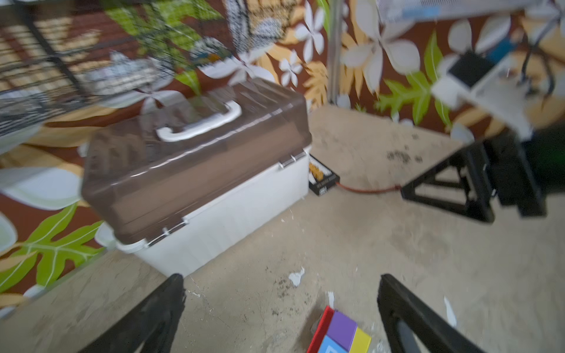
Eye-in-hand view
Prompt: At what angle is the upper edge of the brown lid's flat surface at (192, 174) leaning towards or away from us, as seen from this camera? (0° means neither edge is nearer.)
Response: Towards us by 27°

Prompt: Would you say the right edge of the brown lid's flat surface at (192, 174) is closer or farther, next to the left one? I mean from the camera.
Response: Farther

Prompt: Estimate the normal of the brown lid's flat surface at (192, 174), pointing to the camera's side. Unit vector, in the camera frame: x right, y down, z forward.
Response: [0.55, 0.45, -0.71]

